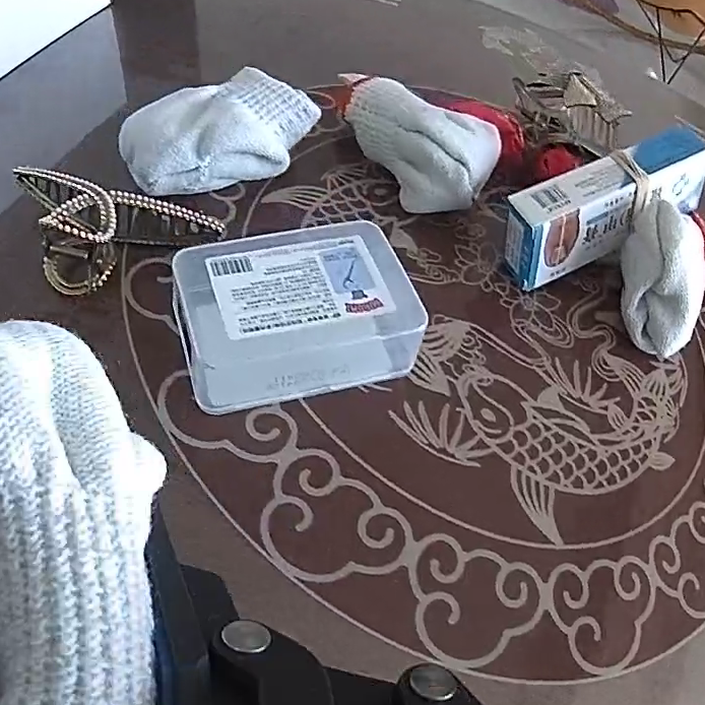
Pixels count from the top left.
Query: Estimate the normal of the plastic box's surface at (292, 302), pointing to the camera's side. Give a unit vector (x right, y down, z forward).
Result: (0.19, -0.57, -0.80)
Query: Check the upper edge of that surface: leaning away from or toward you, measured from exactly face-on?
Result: away
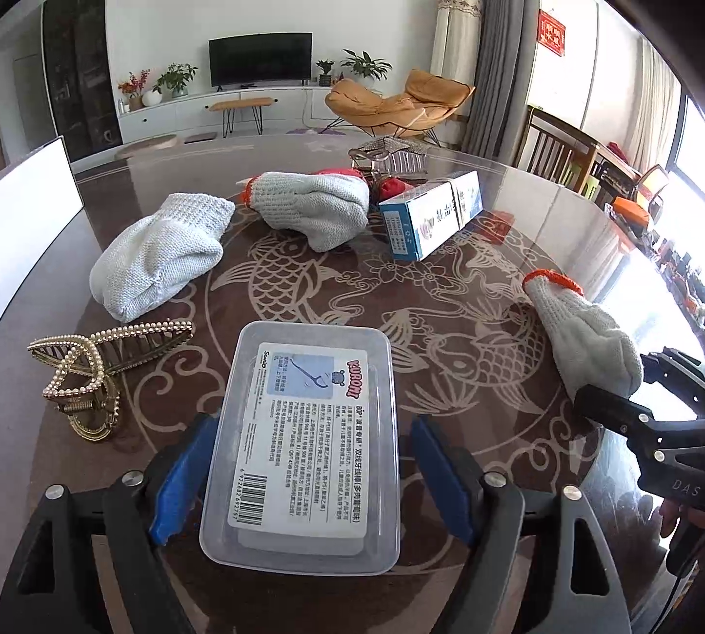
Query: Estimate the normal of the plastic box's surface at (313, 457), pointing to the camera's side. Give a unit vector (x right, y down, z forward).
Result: (0.14, -0.63, -0.76)
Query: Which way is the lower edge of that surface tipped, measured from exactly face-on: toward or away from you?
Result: toward
